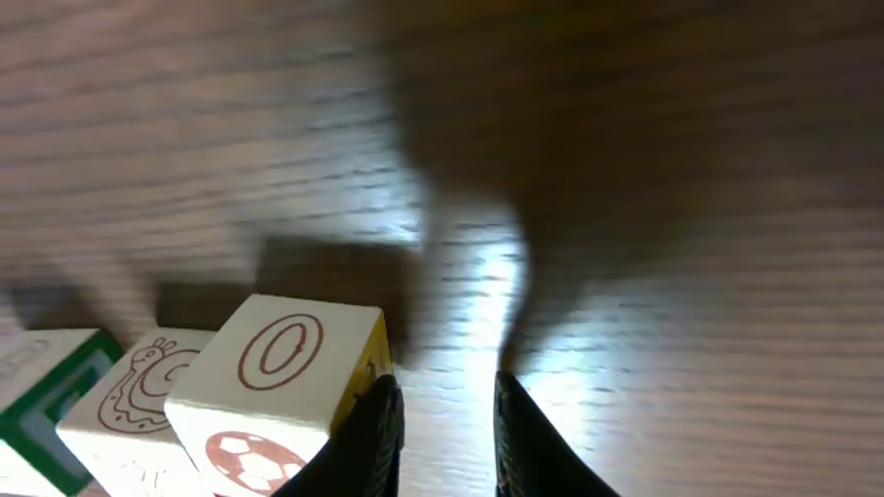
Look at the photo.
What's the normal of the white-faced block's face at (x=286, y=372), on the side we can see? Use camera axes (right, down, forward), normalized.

[-0.07, -0.76, -0.64]

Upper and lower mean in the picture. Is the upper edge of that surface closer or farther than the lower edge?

Farther.

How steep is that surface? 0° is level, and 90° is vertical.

82°.

